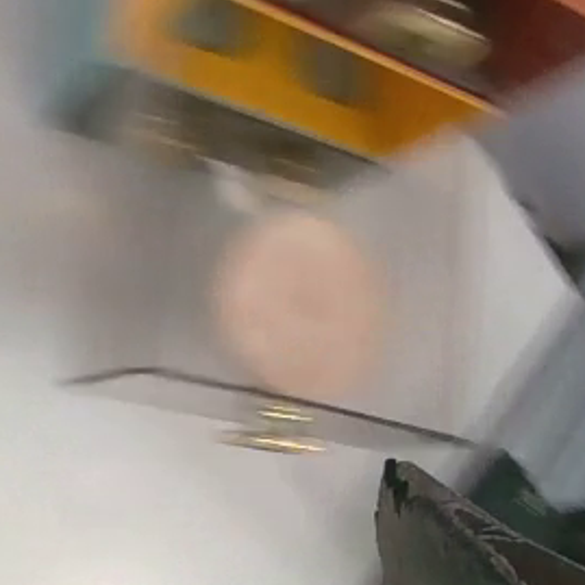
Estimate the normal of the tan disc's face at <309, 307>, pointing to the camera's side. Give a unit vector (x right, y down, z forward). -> [0.60, -0.19, -0.78]
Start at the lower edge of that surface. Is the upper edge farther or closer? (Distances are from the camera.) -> Farther
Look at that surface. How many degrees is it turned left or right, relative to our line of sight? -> Right by 39 degrees
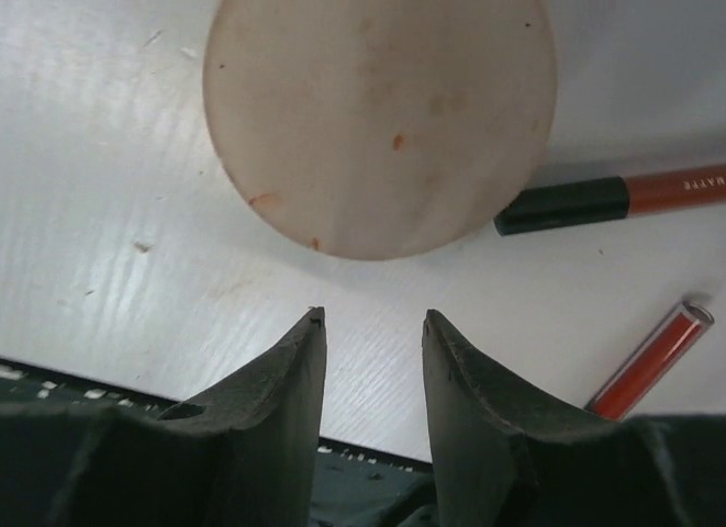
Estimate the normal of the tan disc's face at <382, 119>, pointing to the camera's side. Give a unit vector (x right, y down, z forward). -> [0.08, 0.58, -0.81]
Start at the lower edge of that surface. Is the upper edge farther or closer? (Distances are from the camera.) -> Closer
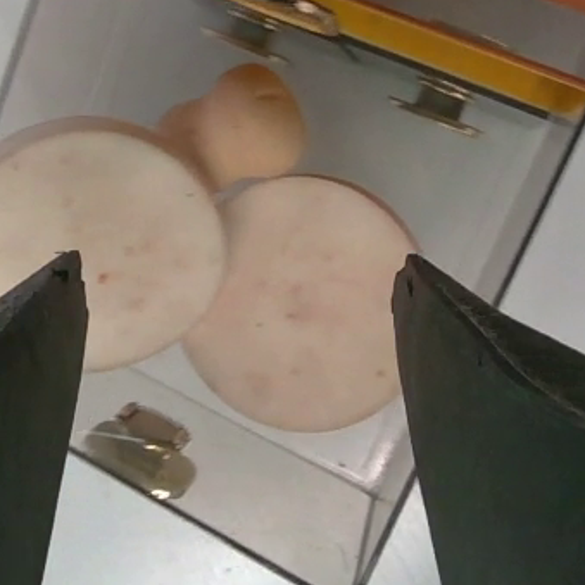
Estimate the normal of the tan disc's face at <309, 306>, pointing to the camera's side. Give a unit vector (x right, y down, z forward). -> [-0.17, 0.21, -0.96]
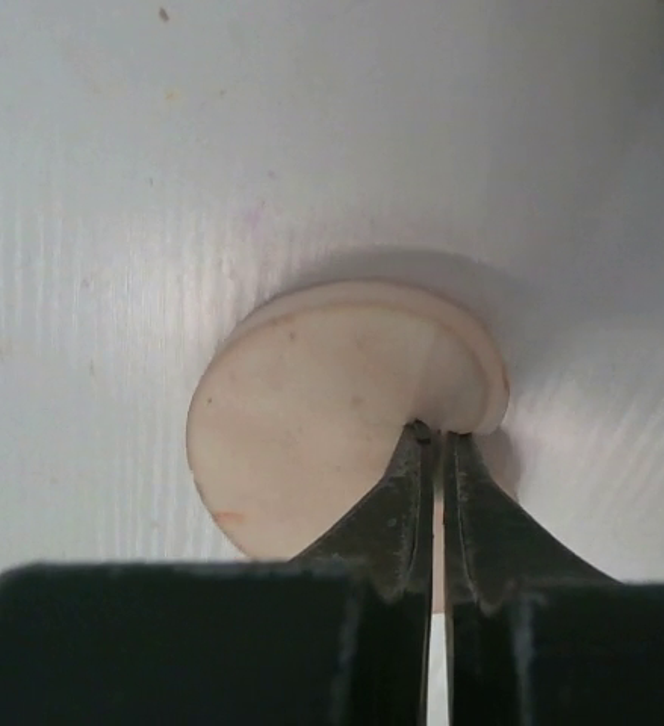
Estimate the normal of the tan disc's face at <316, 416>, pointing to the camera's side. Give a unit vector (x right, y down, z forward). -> [-0.25, 0.44, -0.86]
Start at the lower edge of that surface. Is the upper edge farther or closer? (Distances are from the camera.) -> Closer
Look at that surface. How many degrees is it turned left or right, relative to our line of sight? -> Left by 18 degrees
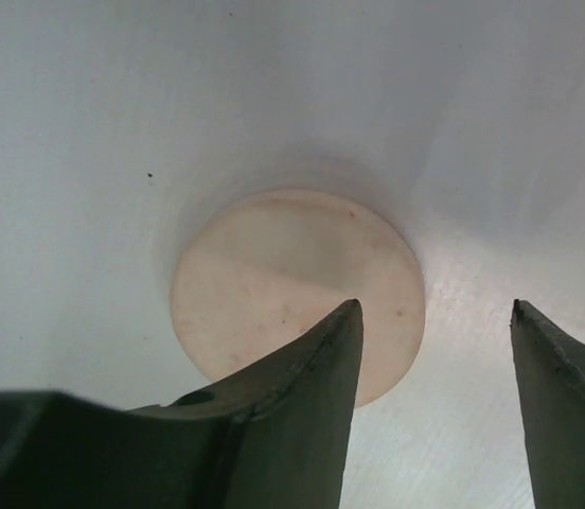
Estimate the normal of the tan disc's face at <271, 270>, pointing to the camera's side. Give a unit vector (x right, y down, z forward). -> [-0.28, 0.34, -0.90]
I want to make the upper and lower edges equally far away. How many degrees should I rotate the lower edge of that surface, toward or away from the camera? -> Turn it toward the camera by 23 degrees
